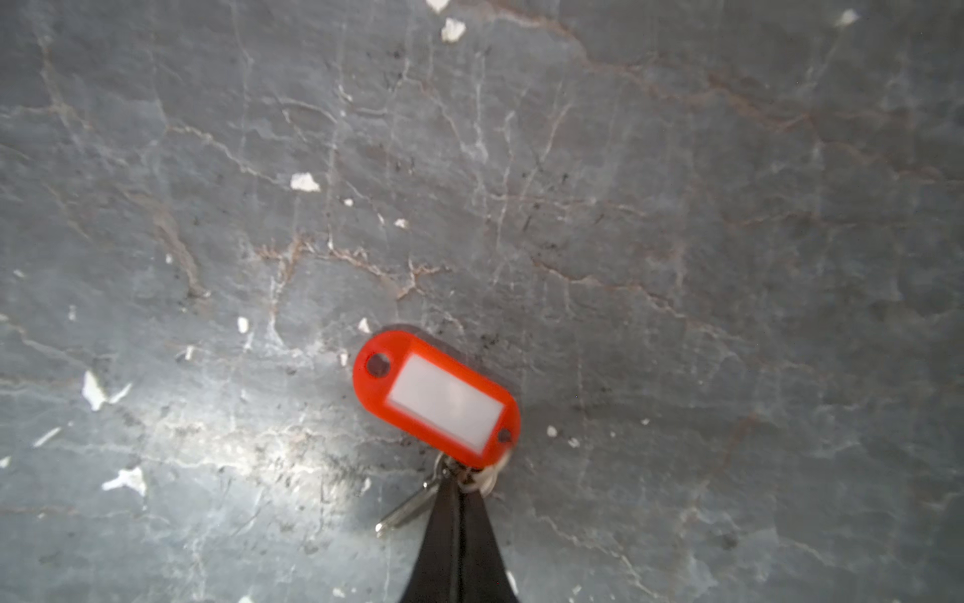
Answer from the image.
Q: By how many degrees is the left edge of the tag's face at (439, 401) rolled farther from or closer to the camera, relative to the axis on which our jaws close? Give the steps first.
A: Normal (right, down, forward): [0.12, 0.06, -0.99]
Line between the fingertips: [1.00, 0.00, 0.07]
Result: 3 degrees closer to the camera
